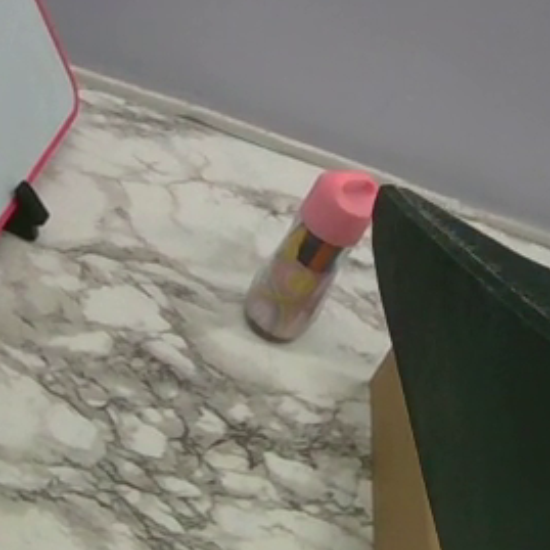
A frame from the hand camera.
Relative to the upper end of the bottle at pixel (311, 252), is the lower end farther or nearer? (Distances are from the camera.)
Farther.
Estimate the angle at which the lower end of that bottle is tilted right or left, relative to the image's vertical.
31 degrees left.
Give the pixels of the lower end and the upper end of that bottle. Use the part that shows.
(260, 335) and (360, 170)
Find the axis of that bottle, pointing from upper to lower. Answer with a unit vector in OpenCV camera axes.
[-0.41, 0.69, 0.59]
